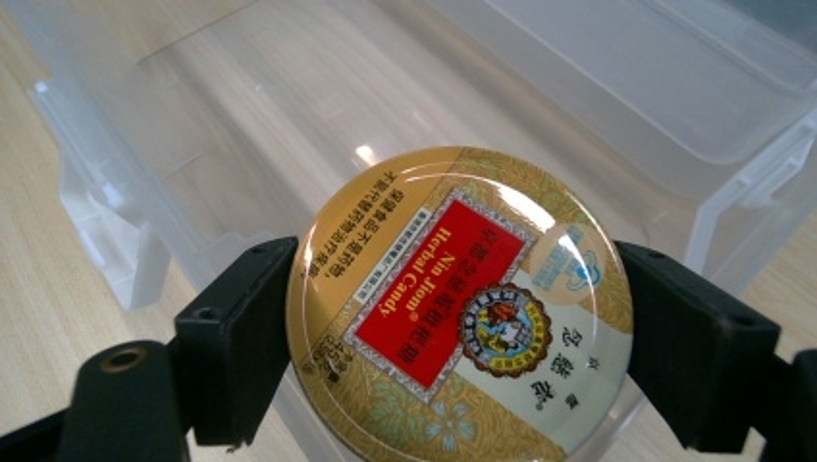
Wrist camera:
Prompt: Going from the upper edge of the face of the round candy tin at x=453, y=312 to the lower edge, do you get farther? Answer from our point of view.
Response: No.

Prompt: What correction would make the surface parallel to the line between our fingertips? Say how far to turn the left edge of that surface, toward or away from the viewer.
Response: Turn it 3 degrees toward the viewer.

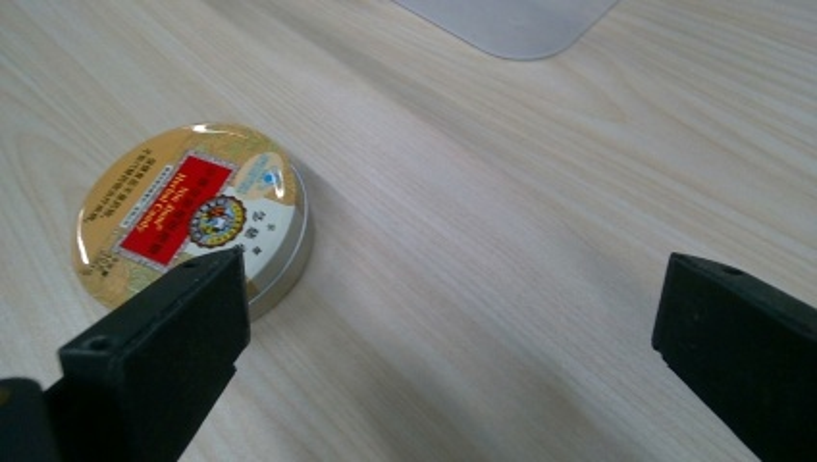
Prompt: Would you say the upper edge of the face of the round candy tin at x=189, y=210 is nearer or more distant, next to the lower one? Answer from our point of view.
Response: More distant.

